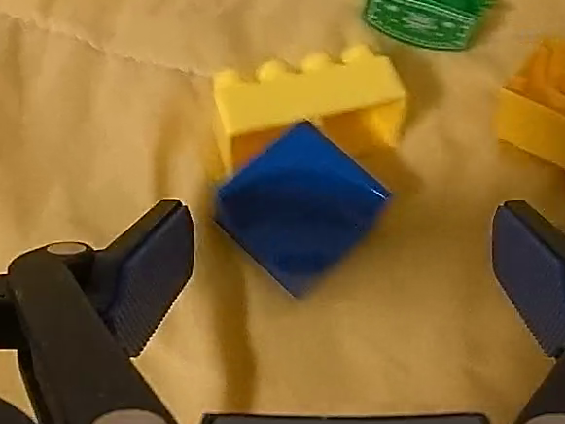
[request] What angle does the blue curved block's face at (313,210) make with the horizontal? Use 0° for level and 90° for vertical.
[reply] 31°
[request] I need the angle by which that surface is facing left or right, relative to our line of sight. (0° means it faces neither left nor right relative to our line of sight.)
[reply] right by 5°
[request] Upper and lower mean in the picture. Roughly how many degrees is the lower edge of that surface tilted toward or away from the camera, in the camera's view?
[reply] away from the camera by 3°
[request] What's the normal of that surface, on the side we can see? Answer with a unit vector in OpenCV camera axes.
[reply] [0.05, 0.06, -1.00]
